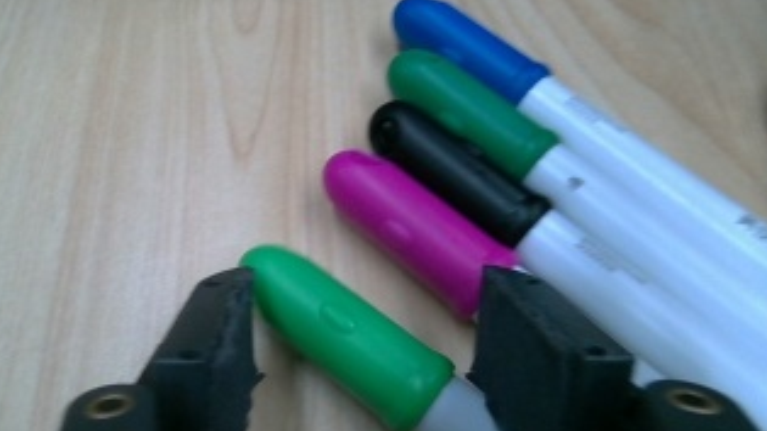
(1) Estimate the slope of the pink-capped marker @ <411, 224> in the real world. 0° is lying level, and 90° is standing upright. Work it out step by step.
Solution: Ends: left <329, 161>; right <496, 289>
Axis, right to left (right, down, forward): [-0.75, -0.59, 0.30]
Up: [0.12, -0.55, -0.83]
Result: 1 deg
